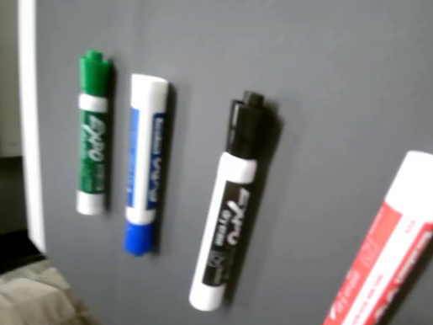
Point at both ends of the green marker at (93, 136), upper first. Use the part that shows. (95, 51) and (91, 214)
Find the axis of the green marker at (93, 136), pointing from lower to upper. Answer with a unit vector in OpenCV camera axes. (0.20, -0.93, -0.30)
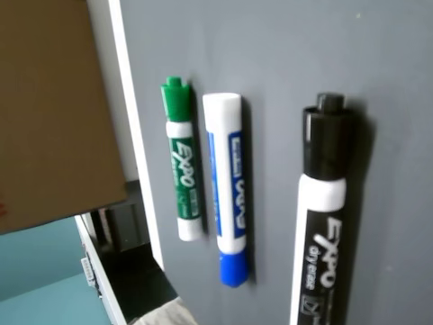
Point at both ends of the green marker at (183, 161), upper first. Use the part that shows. (173, 77) and (192, 240)
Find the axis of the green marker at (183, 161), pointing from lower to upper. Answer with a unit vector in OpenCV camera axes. (-0.05, -0.94, -0.33)
